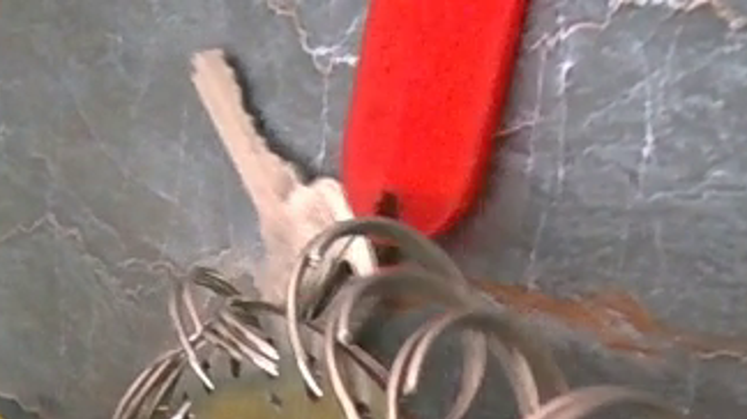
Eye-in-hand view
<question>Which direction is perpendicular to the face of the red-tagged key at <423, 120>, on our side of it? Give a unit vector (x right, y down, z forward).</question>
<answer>[-0.72, -0.17, -0.68]</answer>
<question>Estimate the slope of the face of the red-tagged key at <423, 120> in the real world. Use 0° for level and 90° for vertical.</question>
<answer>2 degrees</answer>
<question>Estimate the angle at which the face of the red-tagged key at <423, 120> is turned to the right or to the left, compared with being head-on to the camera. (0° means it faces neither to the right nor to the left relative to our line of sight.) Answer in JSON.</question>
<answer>{"direction": "left", "degrees": 44}</answer>
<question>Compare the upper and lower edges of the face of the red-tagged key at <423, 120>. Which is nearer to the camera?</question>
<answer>the lower edge</answer>
